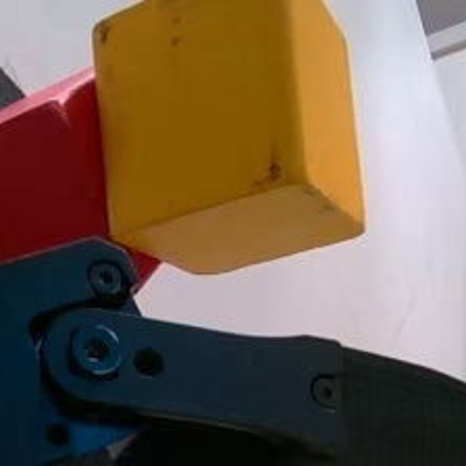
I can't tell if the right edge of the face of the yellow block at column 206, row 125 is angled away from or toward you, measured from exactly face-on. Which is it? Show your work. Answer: Normal (right, down, forward): [-0.37, -0.27, -0.89]
Result: toward
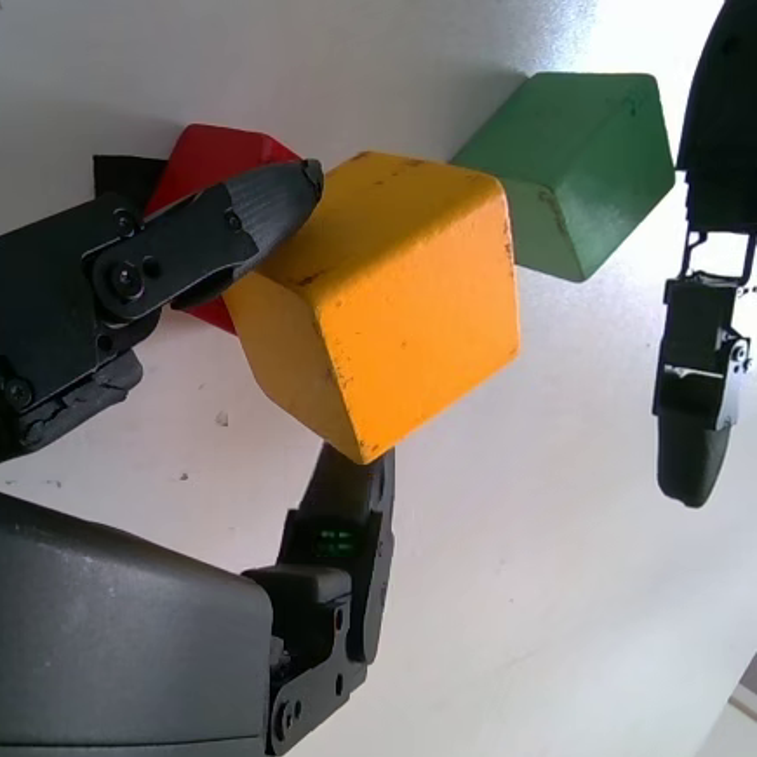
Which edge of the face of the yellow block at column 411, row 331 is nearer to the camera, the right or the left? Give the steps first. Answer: Normal (right, down, forward): [0.62, 0.34, -0.71]
Result: left
